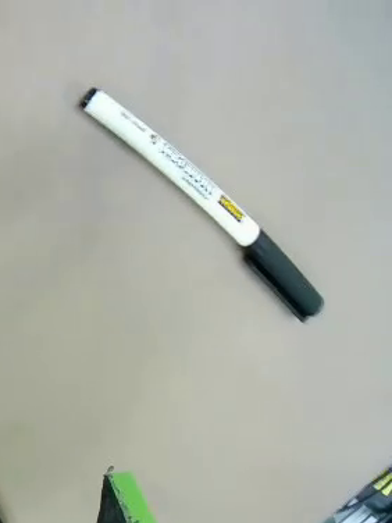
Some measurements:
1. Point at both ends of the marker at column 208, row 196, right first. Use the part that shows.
column 316, row 313 and column 87, row 93
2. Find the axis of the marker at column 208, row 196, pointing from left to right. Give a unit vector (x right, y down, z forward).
(0.70, 0.64, 0.33)
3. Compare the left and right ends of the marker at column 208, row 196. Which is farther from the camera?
Right
